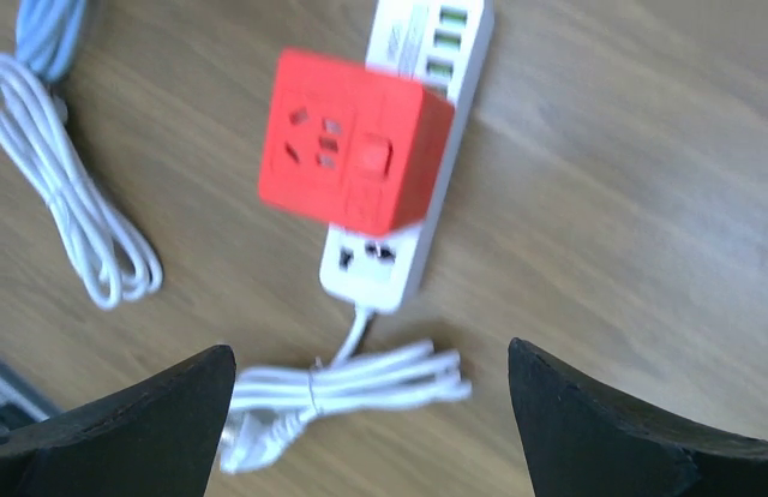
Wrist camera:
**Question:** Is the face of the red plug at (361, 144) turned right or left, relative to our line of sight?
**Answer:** left

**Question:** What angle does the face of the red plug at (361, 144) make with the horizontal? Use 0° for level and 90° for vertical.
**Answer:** 1 degree

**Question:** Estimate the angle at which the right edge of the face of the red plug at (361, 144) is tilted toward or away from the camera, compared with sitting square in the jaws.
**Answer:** 17 degrees toward

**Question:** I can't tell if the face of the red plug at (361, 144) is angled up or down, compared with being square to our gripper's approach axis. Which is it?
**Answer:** up

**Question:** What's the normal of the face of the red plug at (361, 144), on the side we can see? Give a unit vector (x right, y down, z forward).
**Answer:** [-0.30, 0.17, -0.94]

